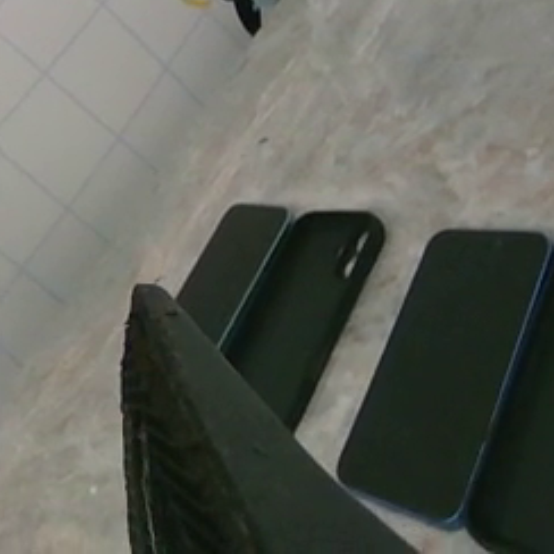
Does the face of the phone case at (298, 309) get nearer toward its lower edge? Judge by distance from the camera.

Yes

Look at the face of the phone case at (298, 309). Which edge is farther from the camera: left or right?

Left

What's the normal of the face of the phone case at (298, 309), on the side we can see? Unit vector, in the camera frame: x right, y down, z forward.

(-0.61, -0.54, -0.58)

